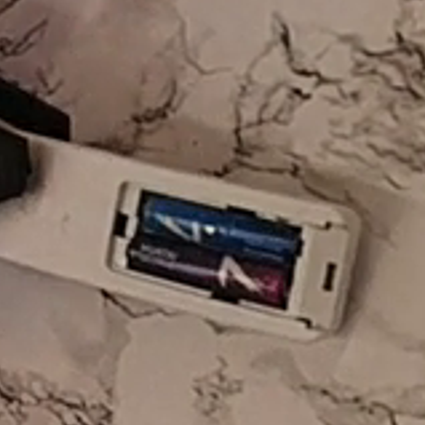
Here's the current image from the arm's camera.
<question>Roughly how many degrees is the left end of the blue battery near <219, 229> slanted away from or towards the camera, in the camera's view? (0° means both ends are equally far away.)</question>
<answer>18 degrees away from the camera</answer>
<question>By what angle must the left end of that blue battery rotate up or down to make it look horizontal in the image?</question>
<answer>turn it 13 degrees down</answer>
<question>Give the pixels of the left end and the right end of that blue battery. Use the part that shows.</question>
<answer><138, 210> and <301, 247></answer>
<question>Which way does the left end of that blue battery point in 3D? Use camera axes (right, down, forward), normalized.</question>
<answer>[-0.93, -0.20, 0.31]</answer>
